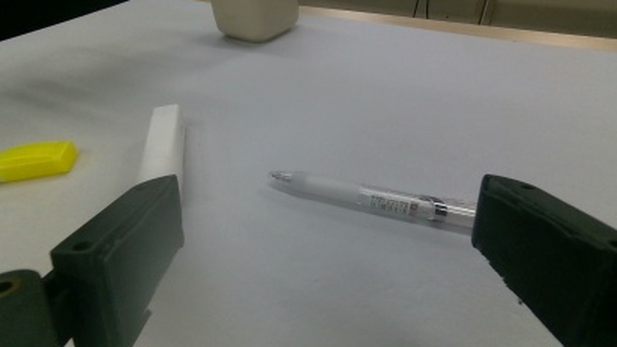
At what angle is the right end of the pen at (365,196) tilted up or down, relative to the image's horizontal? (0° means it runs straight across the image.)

12° down.

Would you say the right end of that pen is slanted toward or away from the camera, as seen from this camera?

Toward.

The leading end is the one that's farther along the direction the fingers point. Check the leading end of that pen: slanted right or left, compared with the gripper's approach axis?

Left.

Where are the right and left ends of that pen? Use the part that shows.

(474,219) and (268,176)

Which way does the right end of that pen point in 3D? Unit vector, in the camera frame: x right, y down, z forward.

(0.92, 0.18, -0.35)

